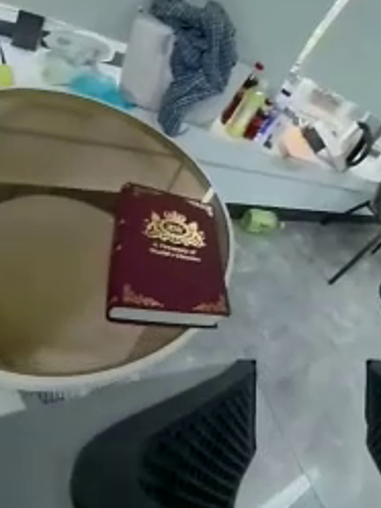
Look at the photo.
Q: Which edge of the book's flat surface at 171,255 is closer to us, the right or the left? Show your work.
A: Normal (right, down, forward): x=0.36, y=-0.57, z=-0.74
Result: The left edge.
